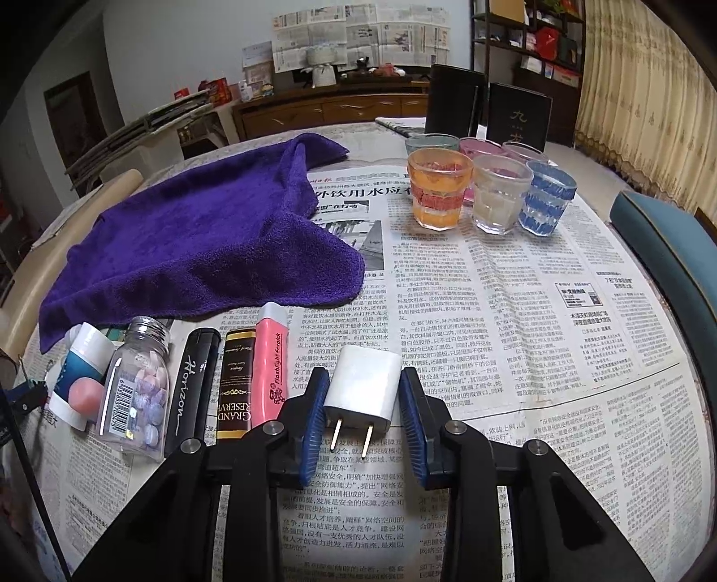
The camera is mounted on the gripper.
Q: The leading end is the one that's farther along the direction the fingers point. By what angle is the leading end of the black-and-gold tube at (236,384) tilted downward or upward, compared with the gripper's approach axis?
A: 36° up
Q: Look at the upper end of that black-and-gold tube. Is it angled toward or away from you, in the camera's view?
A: Away
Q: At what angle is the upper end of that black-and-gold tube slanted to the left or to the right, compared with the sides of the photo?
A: 4° right
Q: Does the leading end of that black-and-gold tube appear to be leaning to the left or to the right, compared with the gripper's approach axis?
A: Left
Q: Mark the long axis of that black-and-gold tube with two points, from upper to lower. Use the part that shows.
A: (242,325) and (234,443)
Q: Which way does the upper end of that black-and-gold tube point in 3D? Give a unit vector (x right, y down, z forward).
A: [-0.14, -0.73, 0.67]
